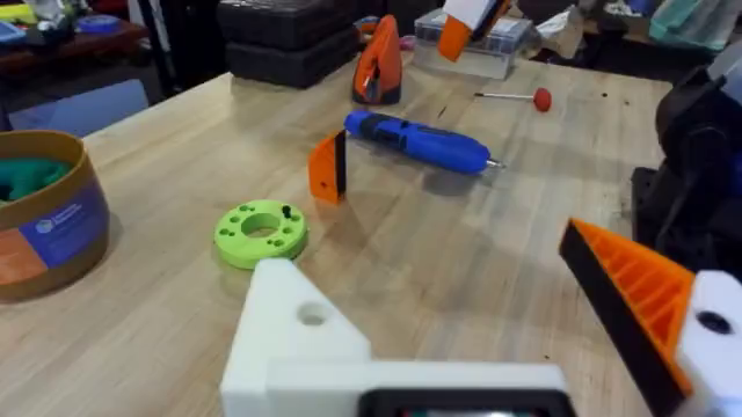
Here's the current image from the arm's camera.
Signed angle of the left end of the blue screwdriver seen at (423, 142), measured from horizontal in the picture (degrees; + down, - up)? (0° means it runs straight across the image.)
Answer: -18
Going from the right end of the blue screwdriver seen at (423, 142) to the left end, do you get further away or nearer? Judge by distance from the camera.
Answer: Further away.
